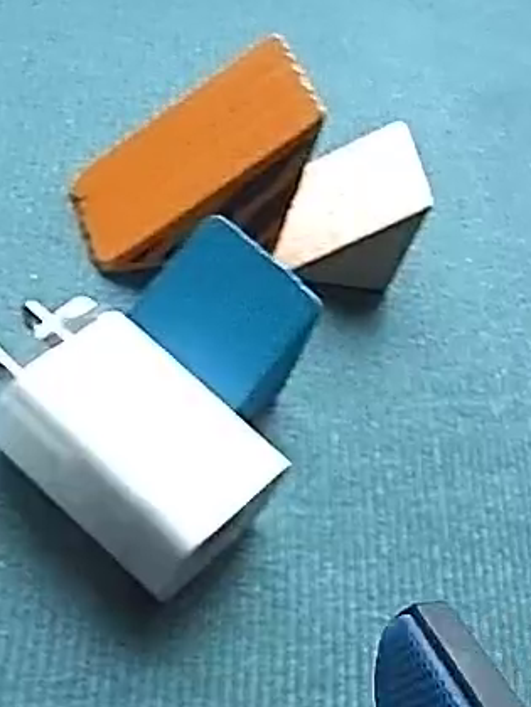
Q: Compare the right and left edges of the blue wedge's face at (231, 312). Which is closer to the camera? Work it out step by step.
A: Normal (right, down, forward): [-0.23, -0.14, -0.96]
Result: the right edge
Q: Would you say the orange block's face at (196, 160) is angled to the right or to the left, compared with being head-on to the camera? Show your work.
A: Normal (right, down, forward): [-0.45, -0.37, -0.81]
Result: to the left
